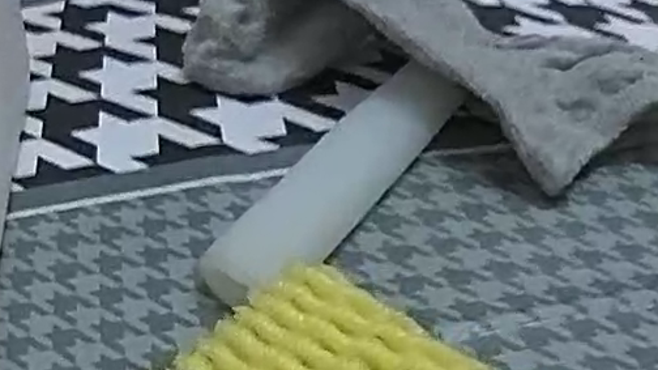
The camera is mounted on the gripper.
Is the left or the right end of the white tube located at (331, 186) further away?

The right end

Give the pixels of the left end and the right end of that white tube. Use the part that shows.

(217, 298) and (448, 77)

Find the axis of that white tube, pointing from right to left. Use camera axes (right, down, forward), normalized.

(-0.55, 0.53, -0.64)

